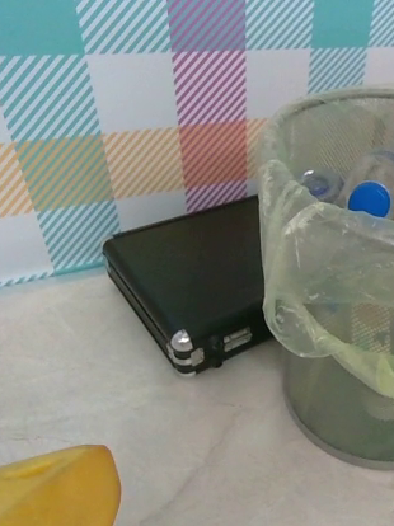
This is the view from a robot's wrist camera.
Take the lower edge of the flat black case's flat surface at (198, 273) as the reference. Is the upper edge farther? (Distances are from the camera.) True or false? True.
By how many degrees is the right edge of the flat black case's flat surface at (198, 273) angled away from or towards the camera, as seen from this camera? 6 degrees towards.
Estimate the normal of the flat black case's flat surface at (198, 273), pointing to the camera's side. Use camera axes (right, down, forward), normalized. [-0.07, -0.77, -0.63]
